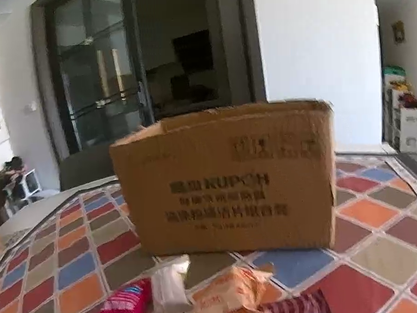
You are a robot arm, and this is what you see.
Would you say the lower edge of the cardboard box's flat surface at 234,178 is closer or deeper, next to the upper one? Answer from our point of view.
Deeper.

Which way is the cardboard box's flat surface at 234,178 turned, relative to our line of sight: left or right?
Left.

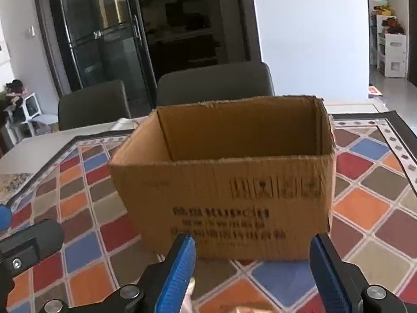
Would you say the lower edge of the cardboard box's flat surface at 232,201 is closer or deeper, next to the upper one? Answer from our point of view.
Deeper.

